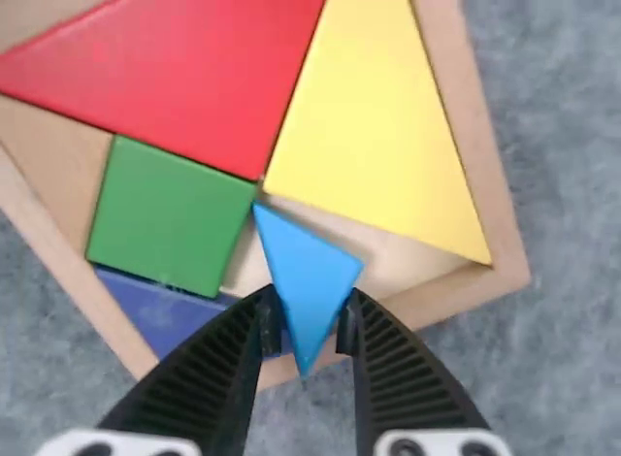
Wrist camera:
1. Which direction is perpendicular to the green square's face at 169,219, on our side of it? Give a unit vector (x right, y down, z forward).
[0.06, 0.37, -0.93]
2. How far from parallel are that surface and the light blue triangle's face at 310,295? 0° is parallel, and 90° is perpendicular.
14 degrees
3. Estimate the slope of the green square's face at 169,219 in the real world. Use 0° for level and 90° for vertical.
0 degrees
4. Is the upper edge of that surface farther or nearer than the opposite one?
nearer
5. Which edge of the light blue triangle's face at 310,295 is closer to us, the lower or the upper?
the upper edge
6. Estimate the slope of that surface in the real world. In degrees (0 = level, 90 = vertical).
13 degrees
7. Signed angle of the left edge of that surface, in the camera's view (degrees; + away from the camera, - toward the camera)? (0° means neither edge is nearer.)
1
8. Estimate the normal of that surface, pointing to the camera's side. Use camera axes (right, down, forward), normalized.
[-0.02, 0.15, -0.99]
